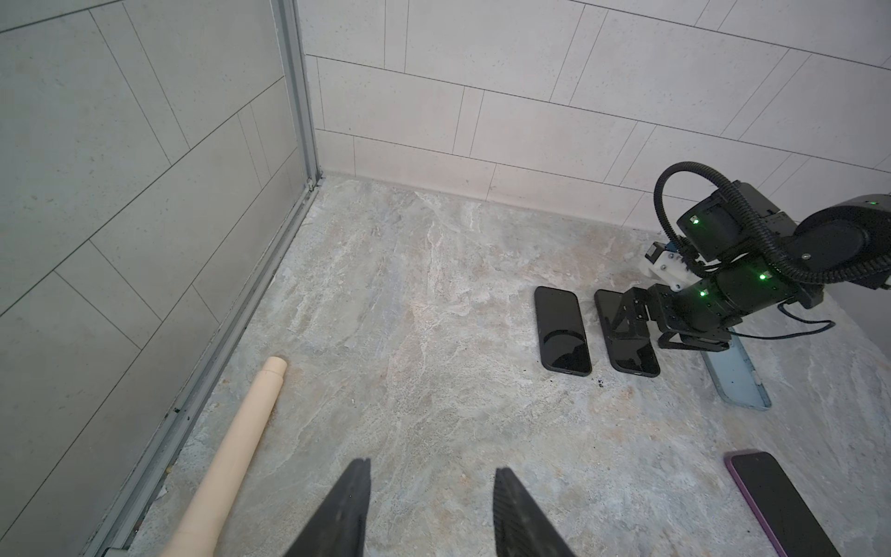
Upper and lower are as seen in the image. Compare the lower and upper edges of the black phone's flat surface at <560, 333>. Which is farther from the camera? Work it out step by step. Normal (right, down, forward): x=0.17, y=-0.67, z=-0.73
Result: Upper
